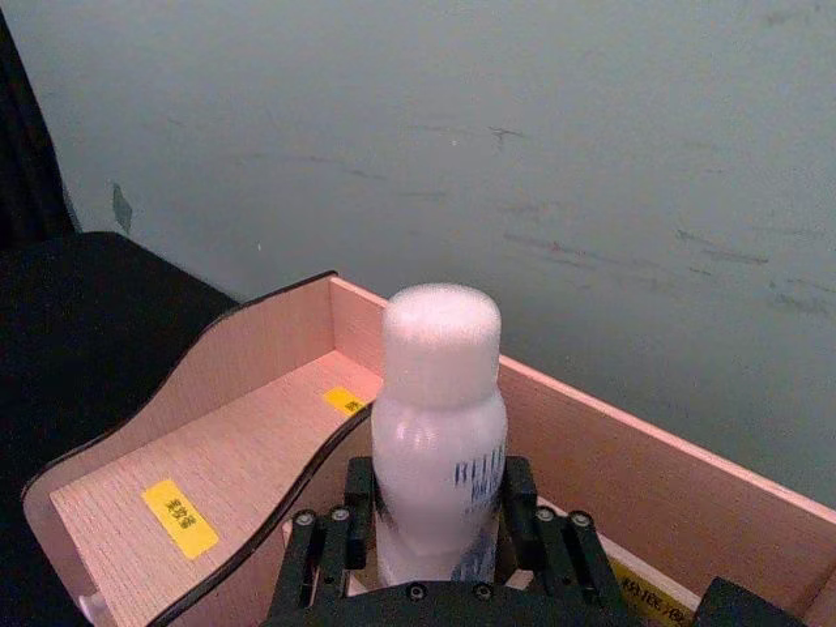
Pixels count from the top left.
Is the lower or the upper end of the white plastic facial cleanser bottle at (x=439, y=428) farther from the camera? The lower end
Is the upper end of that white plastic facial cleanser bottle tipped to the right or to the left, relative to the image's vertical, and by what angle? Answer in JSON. {"direction": "right", "degrees": 4}
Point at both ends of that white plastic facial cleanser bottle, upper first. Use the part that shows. (x=448, y=284) and (x=428, y=590)
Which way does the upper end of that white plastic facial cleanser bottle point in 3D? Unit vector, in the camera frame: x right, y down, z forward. (0.04, -0.94, -0.33)
